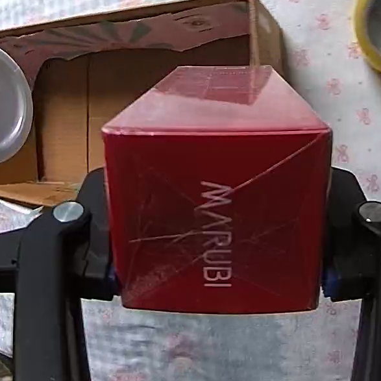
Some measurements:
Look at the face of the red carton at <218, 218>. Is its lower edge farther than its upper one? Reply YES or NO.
YES
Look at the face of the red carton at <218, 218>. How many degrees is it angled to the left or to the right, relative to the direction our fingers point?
left by 1 deg
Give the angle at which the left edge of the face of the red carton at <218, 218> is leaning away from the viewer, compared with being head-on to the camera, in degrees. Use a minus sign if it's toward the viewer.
1
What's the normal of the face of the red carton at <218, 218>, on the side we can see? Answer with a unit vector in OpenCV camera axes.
[-0.08, 0.37, -0.92]
